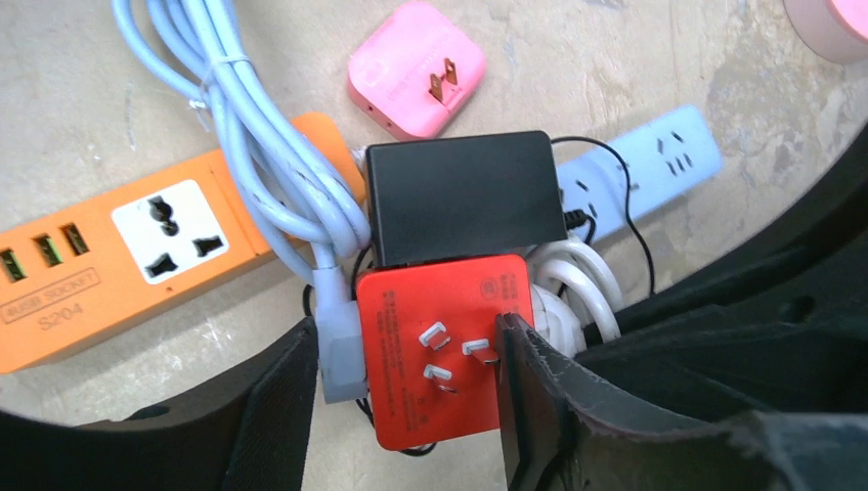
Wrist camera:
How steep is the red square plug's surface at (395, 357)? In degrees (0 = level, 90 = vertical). 7°
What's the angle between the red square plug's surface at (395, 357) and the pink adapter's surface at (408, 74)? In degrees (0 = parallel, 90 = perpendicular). 5°
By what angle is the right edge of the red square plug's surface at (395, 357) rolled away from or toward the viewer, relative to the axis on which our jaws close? 10° away from the viewer
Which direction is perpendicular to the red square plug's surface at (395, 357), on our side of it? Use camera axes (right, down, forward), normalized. [0.16, -0.01, -0.99]
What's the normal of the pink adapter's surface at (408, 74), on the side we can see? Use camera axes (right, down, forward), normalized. [0.22, -0.08, -0.97]
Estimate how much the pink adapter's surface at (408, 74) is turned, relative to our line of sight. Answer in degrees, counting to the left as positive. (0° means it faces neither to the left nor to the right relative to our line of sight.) -11
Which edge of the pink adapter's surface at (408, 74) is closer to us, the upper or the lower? the lower edge
